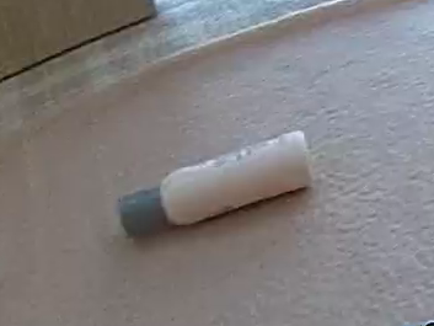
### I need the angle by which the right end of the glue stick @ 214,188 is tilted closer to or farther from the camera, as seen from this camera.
6° closer.

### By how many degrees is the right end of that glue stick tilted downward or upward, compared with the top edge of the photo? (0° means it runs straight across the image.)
19° up.

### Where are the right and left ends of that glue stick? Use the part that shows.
309,157 and 120,223

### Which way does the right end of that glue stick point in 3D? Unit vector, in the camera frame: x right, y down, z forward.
(0.95, -0.29, -0.09)

